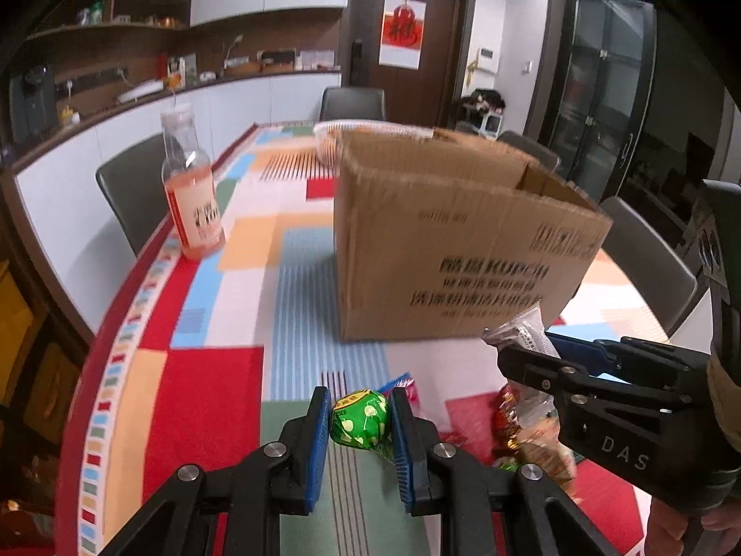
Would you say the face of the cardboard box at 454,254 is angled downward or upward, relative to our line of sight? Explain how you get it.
Normal (right, down, forward): x=0.12, y=0.64, z=-0.76
Result: downward
